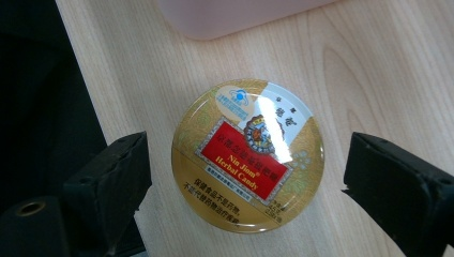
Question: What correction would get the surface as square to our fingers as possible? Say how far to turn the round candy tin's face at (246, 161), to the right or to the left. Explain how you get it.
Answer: Normal (right, down, forward): [0.03, -0.03, -1.00]
Fingers: [-0.01, -0.31, 0.95]
Result: turn it left by 1°

